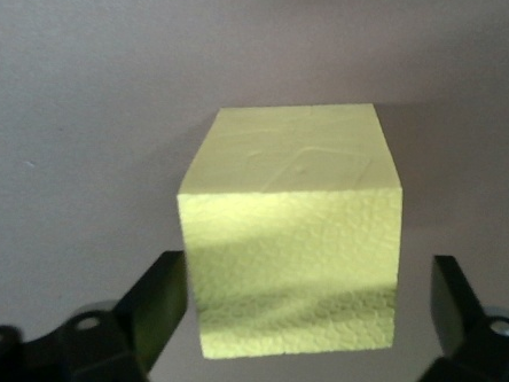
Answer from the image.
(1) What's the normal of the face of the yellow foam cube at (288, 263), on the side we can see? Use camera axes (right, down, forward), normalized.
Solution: [-0.09, 0.50, -0.86]
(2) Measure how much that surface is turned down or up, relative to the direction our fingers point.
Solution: 15 degrees down
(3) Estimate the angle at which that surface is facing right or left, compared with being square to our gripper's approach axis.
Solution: 4 degrees right
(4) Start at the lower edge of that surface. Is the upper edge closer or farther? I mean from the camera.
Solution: closer
